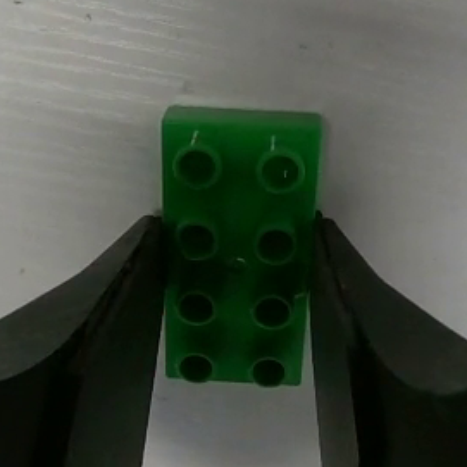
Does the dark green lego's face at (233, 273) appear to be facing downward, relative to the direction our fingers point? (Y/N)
N

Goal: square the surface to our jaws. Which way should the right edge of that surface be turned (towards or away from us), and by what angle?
0 degrees

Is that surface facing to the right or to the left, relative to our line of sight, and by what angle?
4 degrees left

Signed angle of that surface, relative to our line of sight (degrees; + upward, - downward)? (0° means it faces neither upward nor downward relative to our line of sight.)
-30

